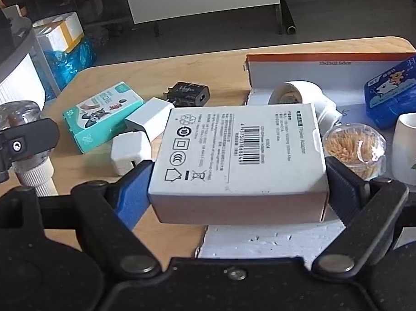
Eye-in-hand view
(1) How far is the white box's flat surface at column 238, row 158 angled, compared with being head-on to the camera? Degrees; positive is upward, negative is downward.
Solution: 37
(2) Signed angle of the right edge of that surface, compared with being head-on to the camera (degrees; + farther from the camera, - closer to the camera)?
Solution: -5
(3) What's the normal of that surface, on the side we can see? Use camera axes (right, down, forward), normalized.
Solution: [-0.14, -0.60, -0.79]
